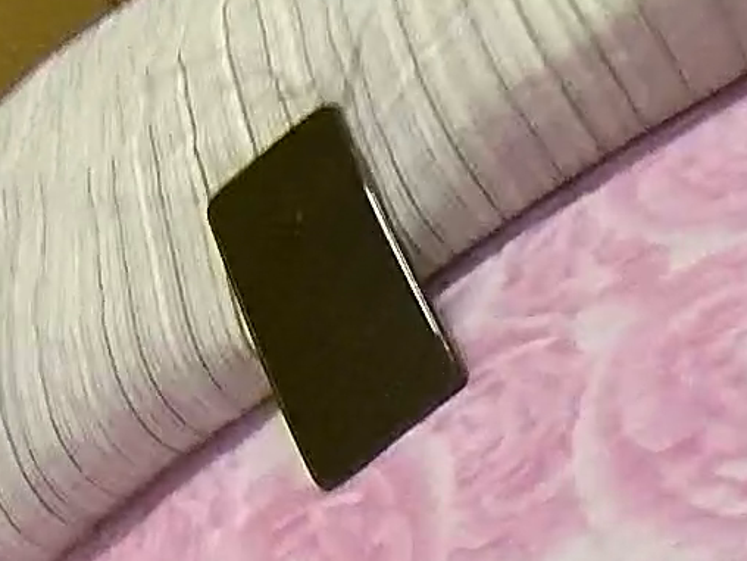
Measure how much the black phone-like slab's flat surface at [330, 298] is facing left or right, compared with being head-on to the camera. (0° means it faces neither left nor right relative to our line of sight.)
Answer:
Left by 32°.
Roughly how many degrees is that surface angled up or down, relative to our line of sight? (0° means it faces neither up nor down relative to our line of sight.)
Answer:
Up by 21°.
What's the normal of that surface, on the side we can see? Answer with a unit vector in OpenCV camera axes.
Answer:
x=-0.47, y=-0.32, z=-0.82
